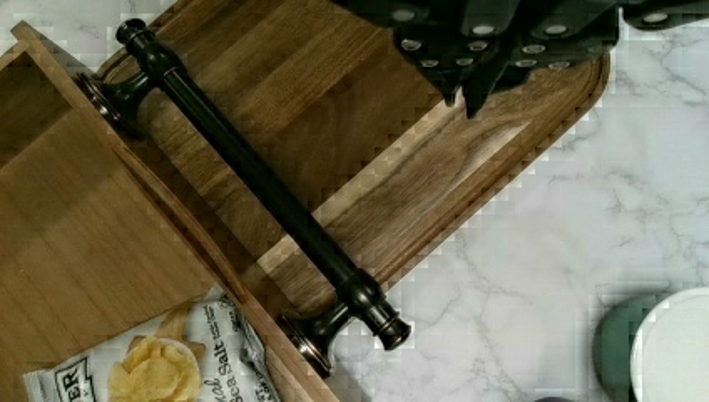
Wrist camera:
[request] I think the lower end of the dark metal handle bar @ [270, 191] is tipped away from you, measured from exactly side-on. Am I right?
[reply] no
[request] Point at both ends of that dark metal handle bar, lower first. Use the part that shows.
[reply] [401, 343] and [124, 23]
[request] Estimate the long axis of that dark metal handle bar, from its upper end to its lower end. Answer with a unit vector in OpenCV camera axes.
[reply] (0.66, 0.74, -0.14)
